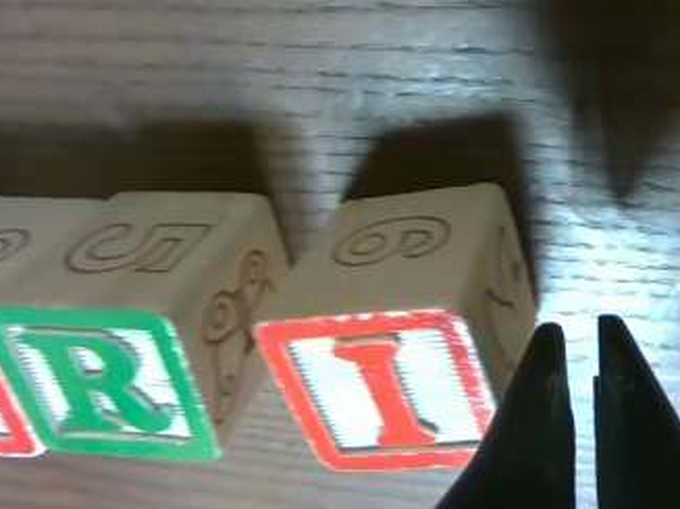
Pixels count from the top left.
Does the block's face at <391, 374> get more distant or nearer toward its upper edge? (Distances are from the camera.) nearer
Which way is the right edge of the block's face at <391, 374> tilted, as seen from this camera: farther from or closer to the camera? closer to the camera
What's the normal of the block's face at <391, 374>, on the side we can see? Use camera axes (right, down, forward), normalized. x=-0.30, y=0.58, z=-0.75
